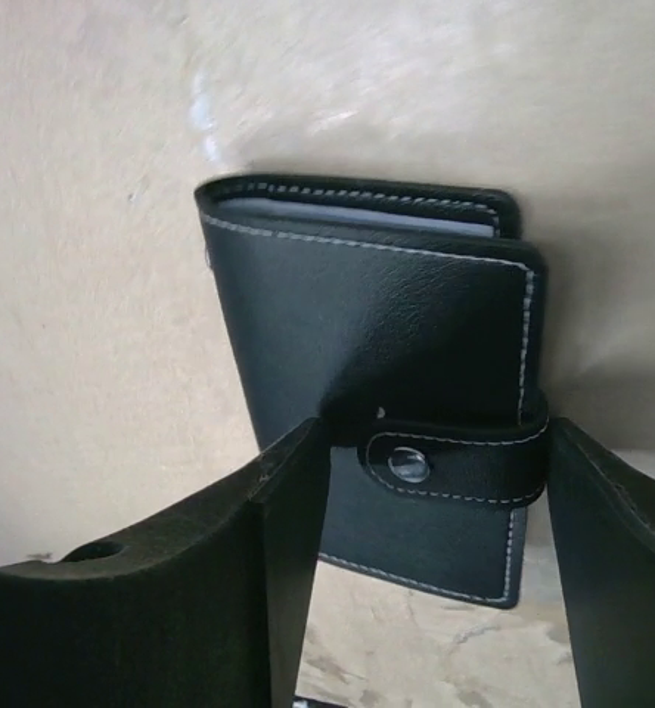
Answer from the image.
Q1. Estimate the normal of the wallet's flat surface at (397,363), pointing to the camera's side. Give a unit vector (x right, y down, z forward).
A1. x=-0.45, y=0.49, z=-0.75

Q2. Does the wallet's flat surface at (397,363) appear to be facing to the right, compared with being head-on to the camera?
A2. No

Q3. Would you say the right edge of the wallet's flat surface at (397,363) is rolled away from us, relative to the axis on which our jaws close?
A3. No

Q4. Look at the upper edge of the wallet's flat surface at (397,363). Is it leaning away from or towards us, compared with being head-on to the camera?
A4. Towards us

